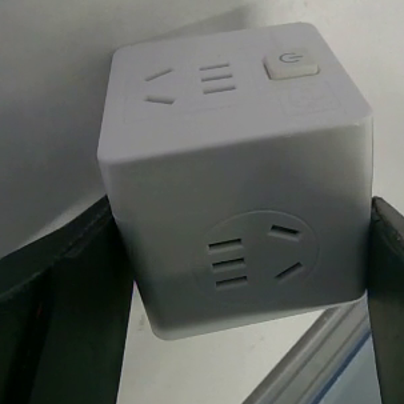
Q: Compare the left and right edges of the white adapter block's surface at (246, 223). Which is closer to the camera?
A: Left
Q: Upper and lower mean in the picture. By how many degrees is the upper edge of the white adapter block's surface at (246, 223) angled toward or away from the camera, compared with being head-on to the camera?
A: Toward by 36°
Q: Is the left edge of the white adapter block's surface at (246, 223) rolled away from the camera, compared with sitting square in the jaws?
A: No
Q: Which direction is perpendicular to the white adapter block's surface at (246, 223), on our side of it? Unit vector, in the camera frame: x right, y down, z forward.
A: (0.09, 0.55, -0.83)
